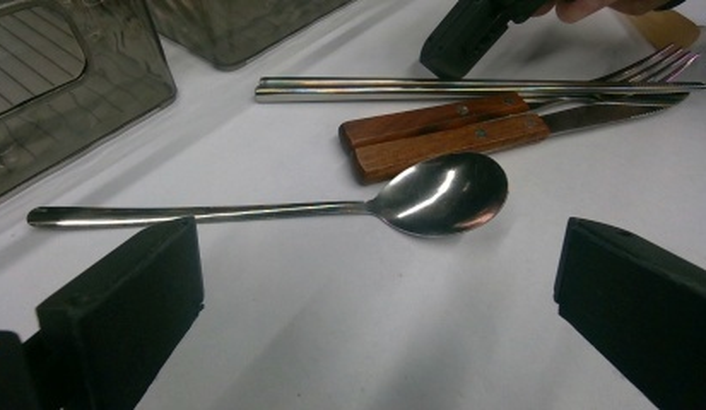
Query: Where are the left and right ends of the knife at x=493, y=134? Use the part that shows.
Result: x=353, y=161 and x=688, y=97
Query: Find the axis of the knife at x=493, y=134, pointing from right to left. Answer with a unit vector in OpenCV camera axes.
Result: x=-0.93, y=0.21, z=-0.29
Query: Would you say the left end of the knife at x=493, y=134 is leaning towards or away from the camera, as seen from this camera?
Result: Towards
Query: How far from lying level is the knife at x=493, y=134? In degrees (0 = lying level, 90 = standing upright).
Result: 3 degrees
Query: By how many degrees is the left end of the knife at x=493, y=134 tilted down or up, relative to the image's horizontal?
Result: Down by 11 degrees
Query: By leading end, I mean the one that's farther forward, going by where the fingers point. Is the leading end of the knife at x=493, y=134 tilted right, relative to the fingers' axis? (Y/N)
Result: Y
